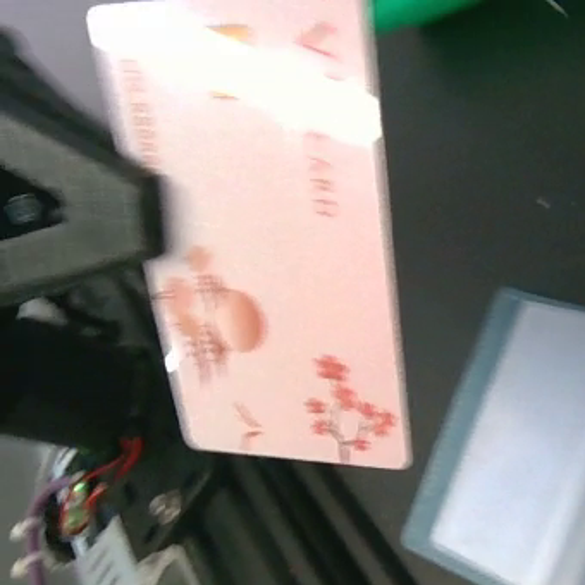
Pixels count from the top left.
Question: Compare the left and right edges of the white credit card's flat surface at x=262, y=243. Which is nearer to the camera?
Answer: The right edge.

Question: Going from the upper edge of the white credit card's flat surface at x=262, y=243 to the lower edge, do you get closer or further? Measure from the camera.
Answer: Further.

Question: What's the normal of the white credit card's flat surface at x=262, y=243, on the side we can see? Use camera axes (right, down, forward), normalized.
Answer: [-0.54, 0.19, -0.82]

